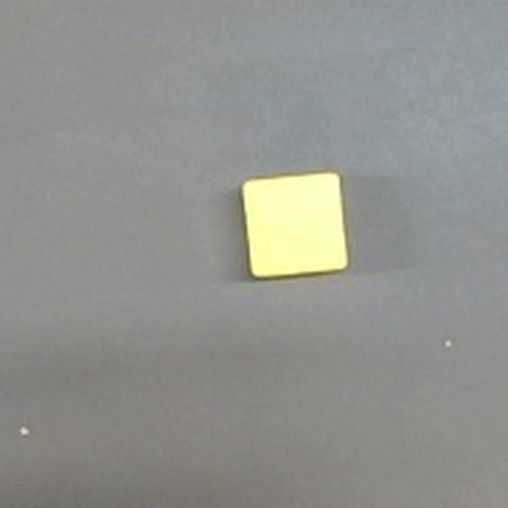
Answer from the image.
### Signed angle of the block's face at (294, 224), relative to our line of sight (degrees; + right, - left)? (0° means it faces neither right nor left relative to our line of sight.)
-4

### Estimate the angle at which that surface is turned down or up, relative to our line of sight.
0 deg

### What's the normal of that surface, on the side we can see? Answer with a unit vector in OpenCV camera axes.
[-0.11, 0.02, -0.99]

